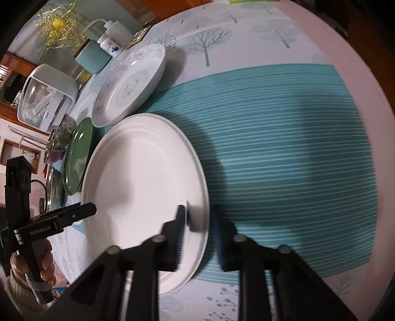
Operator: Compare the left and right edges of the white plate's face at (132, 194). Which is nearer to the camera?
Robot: Right
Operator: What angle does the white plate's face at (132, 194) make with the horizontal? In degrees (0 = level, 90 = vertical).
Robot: 2 degrees
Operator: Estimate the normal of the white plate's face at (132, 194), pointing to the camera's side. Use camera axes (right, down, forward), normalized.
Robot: x=-0.41, y=-0.20, z=-0.89
